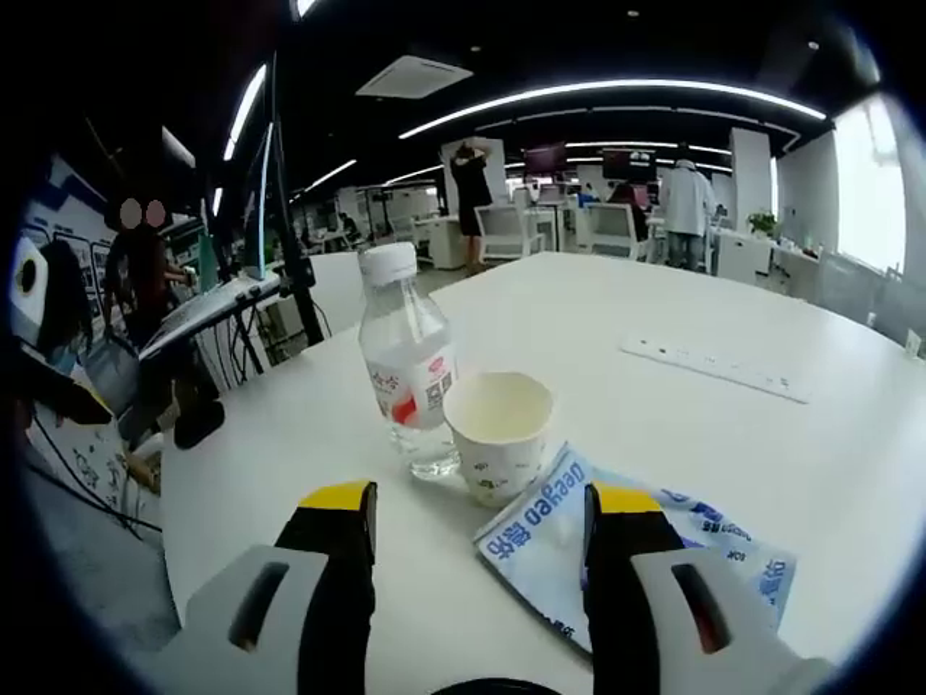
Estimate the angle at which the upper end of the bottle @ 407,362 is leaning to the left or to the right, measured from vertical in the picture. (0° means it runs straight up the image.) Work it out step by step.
Ends: upper 385,245; lower 435,478
Result: To the left by 12°.
